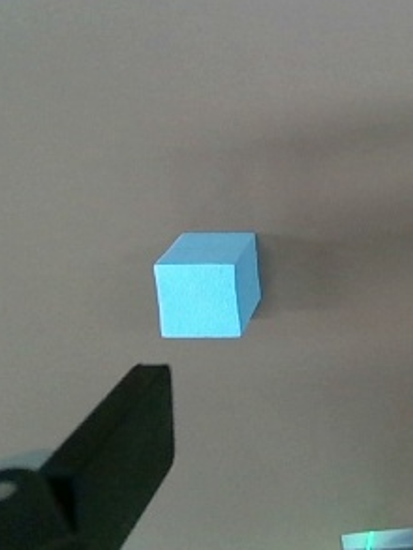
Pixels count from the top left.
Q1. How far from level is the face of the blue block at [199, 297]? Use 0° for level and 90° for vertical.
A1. 3°

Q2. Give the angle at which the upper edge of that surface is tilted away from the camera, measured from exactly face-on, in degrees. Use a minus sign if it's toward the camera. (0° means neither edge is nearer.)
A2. -28

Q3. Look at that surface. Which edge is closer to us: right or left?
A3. the right edge

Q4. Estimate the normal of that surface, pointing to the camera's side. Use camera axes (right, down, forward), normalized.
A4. [-0.31, 0.42, -0.85]

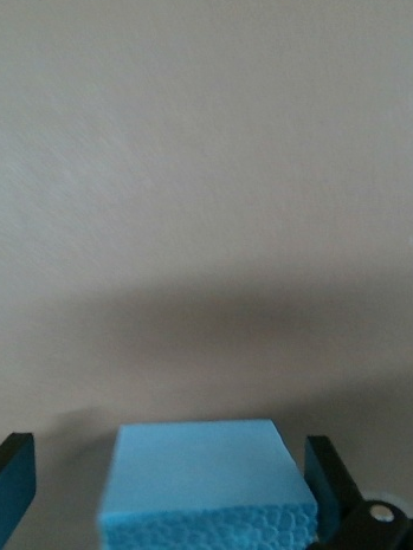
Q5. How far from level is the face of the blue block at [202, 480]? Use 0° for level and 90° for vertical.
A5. 90°

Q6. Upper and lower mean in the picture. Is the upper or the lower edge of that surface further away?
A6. the upper edge

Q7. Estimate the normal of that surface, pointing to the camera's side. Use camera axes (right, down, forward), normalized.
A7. [-0.01, -0.99, -0.11]

